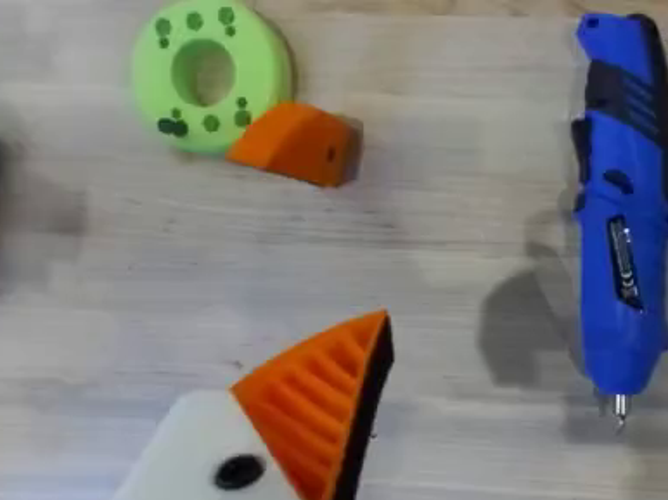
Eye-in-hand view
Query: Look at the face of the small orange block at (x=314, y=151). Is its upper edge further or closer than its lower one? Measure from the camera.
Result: closer
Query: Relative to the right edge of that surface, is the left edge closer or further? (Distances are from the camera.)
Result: closer
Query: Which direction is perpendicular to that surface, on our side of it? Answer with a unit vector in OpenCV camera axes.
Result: [0.89, 0.23, -0.40]
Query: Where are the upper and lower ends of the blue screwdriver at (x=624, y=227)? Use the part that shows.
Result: (x=626, y=12) and (x=622, y=428)
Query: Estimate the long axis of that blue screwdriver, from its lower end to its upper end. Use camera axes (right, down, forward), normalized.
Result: [0.00, -1.00, 0.04]
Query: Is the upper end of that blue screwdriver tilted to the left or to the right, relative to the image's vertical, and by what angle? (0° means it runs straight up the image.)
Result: 0°
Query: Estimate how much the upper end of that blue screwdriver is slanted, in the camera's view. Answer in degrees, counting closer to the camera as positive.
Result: -5
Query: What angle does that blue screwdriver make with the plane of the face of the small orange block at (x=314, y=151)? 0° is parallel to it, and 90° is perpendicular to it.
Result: 14°
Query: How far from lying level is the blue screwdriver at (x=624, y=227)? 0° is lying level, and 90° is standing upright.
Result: 3°
